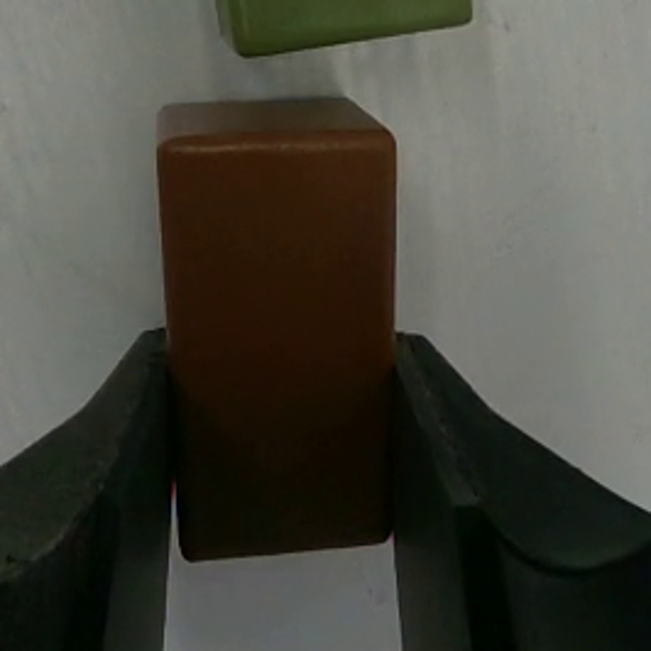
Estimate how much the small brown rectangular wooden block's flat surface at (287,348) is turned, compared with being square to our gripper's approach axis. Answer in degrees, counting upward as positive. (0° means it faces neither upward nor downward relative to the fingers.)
37
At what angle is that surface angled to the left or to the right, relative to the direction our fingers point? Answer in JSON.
{"direction": "right", "degrees": 7}
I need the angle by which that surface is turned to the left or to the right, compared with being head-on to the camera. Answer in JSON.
{"direction": "right", "degrees": 6}
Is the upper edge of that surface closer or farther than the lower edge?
Closer.
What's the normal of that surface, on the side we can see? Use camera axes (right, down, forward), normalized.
x=0.13, y=0.35, z=-0.93
